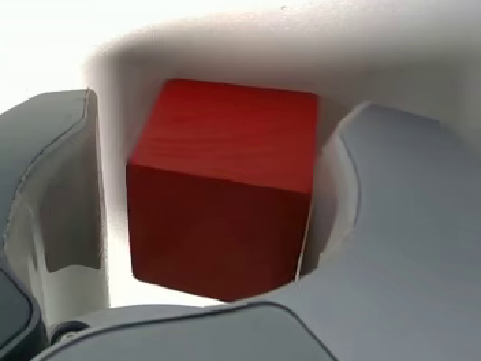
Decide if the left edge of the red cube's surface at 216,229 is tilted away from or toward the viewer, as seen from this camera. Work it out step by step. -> Normal (right, down, forward): x=-0.15, y=0.52, z=-0.84
Result: away
